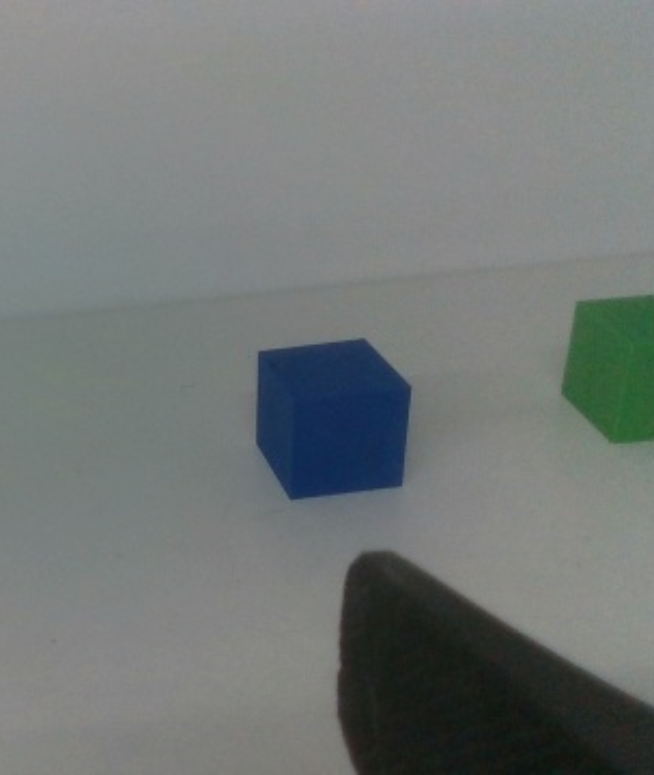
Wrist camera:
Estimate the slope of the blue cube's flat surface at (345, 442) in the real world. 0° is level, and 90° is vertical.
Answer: 89°.
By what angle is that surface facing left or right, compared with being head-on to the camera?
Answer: Right by 23°.
